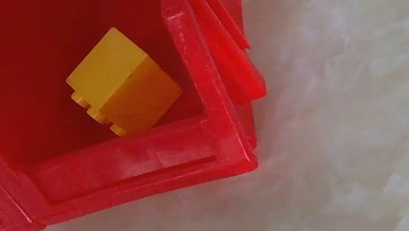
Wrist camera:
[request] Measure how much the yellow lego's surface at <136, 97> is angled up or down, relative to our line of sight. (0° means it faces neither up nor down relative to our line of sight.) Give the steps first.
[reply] Normal (right, down, forward): (0.53, 0.45, -0.72)
Result: 28 degrees down
